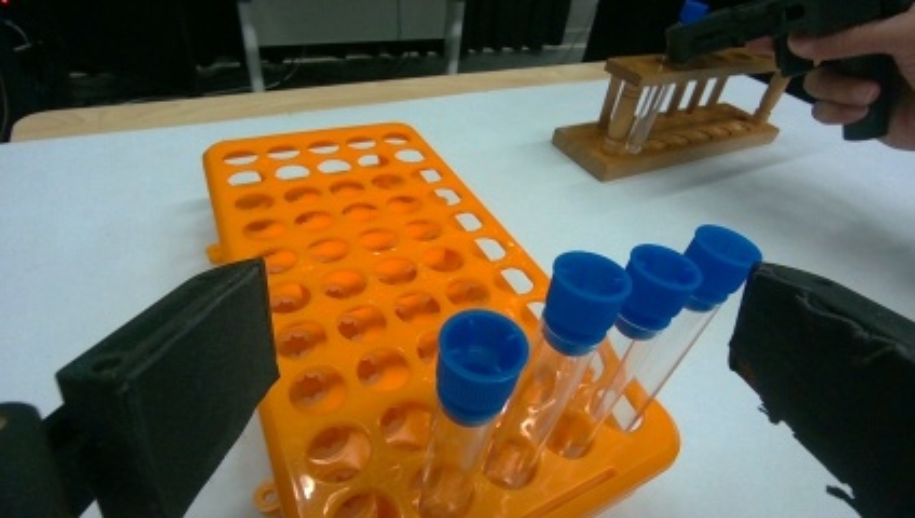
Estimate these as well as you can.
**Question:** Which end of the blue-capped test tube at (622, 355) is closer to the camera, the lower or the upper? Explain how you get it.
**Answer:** Ends: upper (677, 253); lower (566, 458)
Axis, lower to upper (right, down, forward): (0.07, -0.72, -0.69)
Result: the upper end

